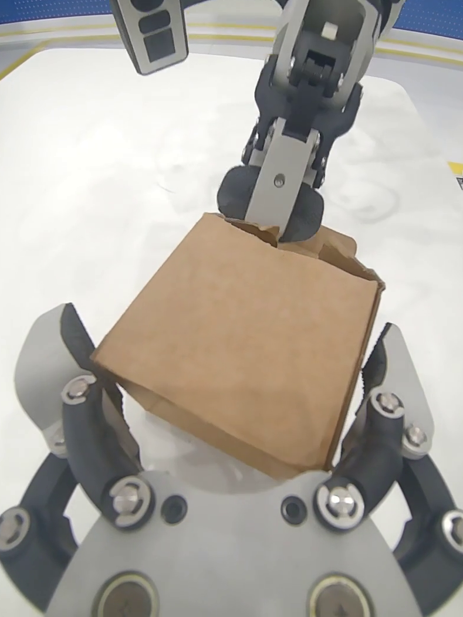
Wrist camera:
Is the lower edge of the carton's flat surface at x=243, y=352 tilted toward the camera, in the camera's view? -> yes
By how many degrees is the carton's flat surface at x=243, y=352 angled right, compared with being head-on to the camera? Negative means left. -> 3
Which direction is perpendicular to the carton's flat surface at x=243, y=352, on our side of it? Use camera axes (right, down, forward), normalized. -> (0.01, -0.55, -0.83)
